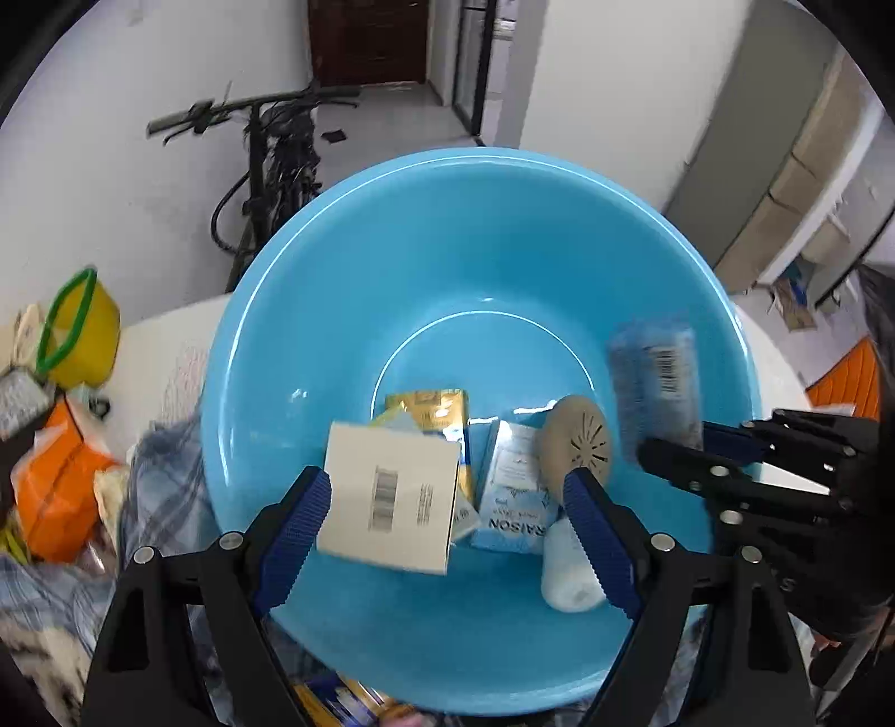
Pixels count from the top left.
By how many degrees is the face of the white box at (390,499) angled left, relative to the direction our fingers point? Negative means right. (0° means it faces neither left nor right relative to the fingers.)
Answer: 0
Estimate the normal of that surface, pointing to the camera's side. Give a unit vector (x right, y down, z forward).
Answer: [0.02, -0.28, -0.96]
